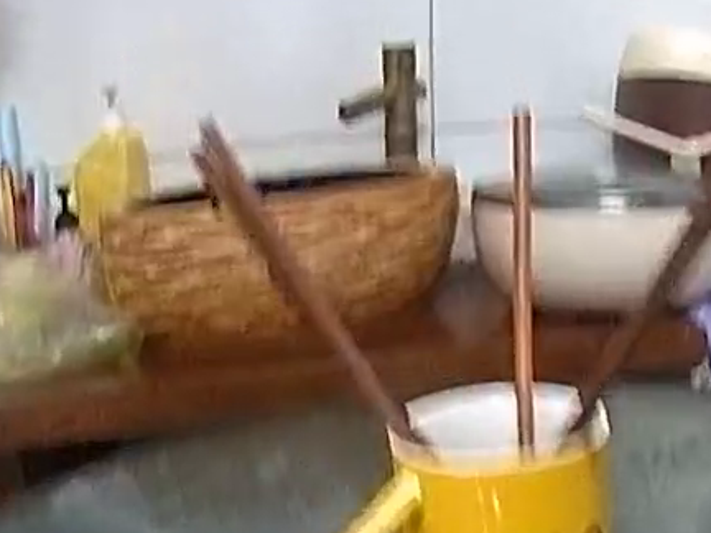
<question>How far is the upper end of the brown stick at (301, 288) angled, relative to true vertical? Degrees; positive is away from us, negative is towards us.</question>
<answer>15</answer>
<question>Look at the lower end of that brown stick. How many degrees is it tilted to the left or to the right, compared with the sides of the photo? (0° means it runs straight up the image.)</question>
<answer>Right by 35 degrees.</answer>
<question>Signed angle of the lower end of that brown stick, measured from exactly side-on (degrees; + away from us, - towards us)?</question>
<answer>-4</answer>
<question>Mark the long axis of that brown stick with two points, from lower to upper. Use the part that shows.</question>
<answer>(415, 443) and (193, 131)</answer>
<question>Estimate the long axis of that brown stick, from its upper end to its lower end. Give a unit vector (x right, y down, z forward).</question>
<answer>(0.59, 0.81, -0.05)</answer>
